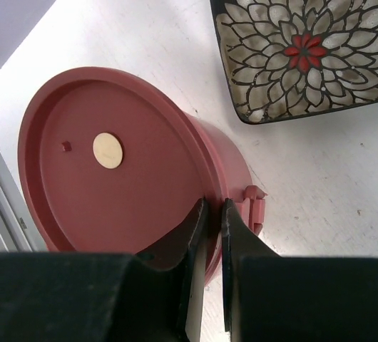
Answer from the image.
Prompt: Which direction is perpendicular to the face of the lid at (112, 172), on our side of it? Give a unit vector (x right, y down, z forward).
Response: [-0.48, 0.24, -0.84]

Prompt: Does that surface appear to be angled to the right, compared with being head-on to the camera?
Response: No.

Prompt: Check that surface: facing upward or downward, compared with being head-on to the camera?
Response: Downward.

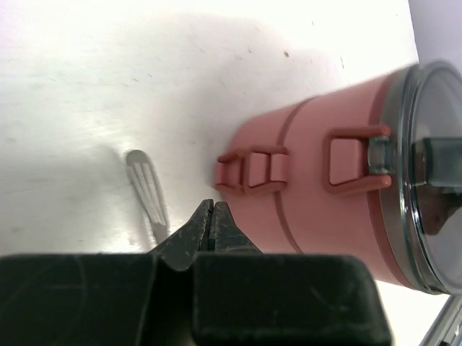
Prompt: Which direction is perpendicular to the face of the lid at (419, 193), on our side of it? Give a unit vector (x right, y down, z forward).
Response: [0.58, -0.07, -0.81]

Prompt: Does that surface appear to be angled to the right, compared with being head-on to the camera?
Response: Yes.

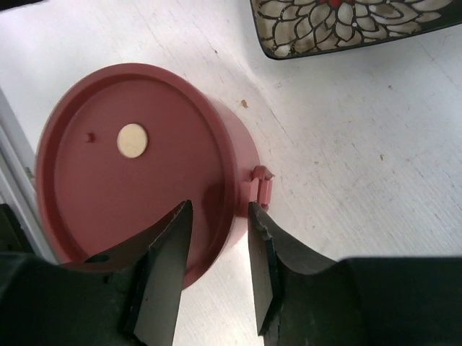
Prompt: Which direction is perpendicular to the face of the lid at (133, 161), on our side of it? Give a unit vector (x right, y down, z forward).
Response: [-0.32, 0.03, -0.95]

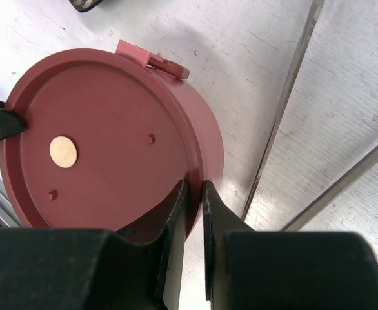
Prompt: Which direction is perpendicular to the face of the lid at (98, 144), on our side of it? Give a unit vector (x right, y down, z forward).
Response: [-0.33, 0.19, -0.93]

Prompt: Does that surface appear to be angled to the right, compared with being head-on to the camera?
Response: No.

